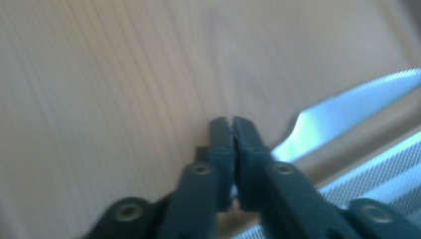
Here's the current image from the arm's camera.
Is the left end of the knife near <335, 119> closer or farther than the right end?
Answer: Closer
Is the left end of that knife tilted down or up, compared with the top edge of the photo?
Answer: Down
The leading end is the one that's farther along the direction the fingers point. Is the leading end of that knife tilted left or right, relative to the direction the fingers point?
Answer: Right
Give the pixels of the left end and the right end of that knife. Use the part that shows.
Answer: <273, 157> and <419, 68>
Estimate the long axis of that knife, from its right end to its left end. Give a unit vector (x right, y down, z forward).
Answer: x=-0.87, y=0.48, z=-0.12
